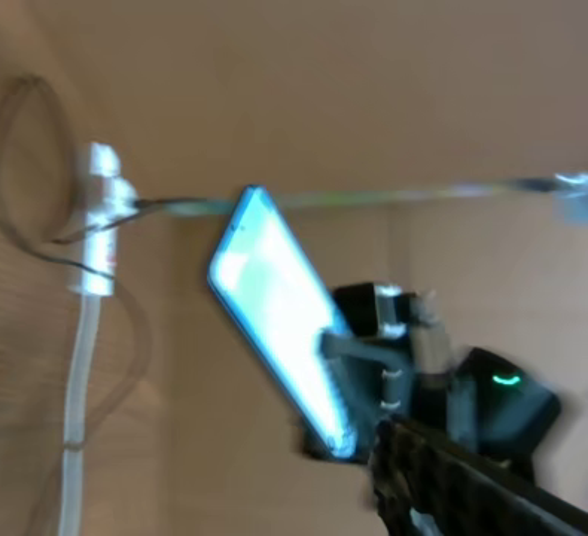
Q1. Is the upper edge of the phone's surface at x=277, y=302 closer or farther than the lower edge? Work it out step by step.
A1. Normal (right, down, forward): x=0.88, y=-0.13, z=-0.46
Result: Farther.

